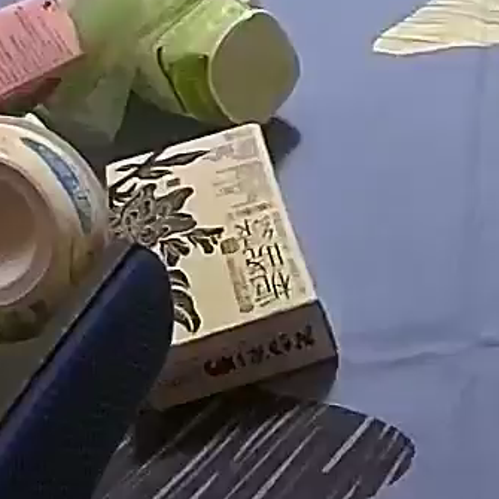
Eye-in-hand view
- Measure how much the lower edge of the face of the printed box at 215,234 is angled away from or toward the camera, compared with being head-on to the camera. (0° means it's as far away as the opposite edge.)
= 49° toward the camera
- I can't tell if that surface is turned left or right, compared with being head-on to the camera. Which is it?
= left
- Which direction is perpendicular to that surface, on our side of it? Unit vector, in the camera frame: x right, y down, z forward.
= [-0.26, -0.71, -0.65]
